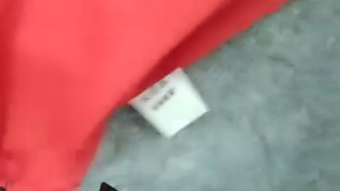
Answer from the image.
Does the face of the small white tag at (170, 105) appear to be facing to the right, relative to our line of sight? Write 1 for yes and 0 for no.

1

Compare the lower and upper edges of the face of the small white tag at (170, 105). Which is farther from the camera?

The lower edge.

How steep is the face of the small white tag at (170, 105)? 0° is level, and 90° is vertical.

2 degrees.

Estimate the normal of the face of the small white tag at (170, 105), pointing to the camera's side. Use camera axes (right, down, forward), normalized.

x=0.26, y=0.30, z=-0.92

